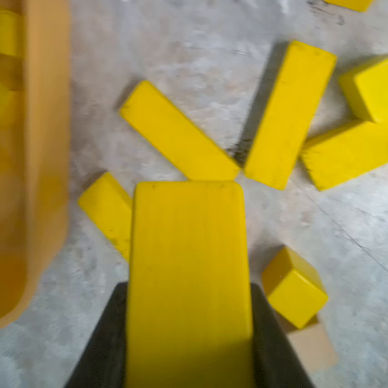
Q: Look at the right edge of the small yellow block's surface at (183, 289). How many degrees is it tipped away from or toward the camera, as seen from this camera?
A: 3 degrees toward
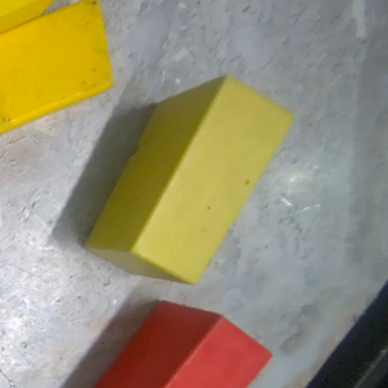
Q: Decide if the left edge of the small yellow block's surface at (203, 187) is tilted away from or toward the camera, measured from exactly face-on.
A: toward
